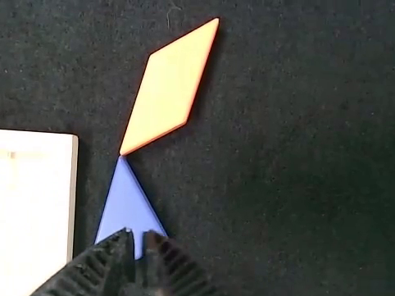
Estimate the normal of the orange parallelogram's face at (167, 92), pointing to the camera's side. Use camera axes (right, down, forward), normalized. x=-0.12, y=-0.11, z=-0.99
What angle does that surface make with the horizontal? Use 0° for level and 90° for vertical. 9°
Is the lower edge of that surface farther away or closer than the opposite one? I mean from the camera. closer
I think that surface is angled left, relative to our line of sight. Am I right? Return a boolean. true
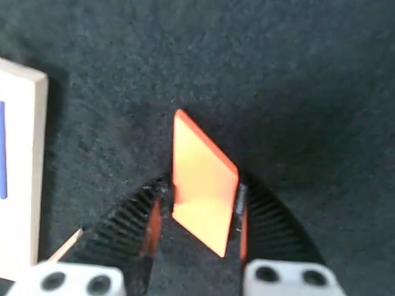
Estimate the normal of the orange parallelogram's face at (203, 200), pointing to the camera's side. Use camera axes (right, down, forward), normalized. x=-0.14, y=0.55, z=-0.82
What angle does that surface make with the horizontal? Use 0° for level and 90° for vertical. 6°
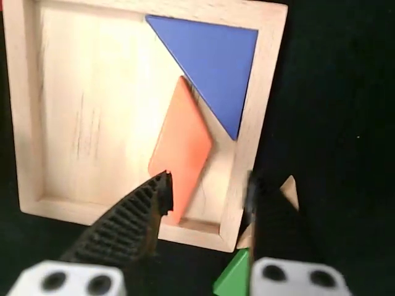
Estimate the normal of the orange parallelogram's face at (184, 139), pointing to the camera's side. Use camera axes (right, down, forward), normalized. x=-0.19, y=0.33, z=-0.93
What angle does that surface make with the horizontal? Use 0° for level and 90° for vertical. 5°
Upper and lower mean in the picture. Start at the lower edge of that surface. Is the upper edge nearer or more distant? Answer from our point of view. nearer
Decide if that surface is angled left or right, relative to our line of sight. left
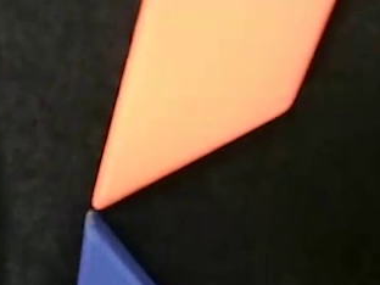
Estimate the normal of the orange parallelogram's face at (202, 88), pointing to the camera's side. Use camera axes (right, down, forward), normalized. x=0.10, y=0.31, z=-0.95
